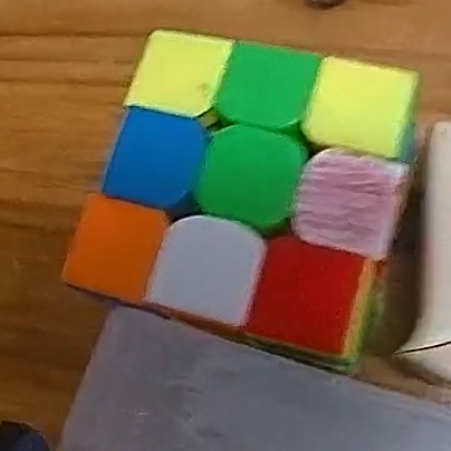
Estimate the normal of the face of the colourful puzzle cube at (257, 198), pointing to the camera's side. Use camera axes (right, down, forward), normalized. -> (-0.20, -0.27, -0.94)
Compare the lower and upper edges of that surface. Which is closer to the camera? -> Lower.
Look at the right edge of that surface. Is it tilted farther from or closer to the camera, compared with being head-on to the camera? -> Closer.
